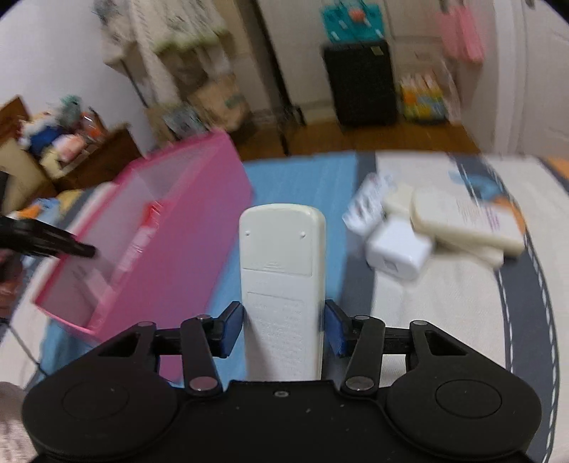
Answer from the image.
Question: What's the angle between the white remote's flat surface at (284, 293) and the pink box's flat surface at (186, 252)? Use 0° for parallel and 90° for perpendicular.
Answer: 89°

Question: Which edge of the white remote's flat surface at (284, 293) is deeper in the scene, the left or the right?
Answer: The left edge

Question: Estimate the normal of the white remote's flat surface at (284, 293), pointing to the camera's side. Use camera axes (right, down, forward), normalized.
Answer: (-0.34, -0.04, -0.94)

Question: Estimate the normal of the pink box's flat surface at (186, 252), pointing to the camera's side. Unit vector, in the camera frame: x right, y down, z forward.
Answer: (0.93, -0.08, -0.35)

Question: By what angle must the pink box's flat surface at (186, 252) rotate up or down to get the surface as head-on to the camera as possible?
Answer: Turn it 4° down

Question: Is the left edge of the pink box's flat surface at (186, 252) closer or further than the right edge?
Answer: Closer

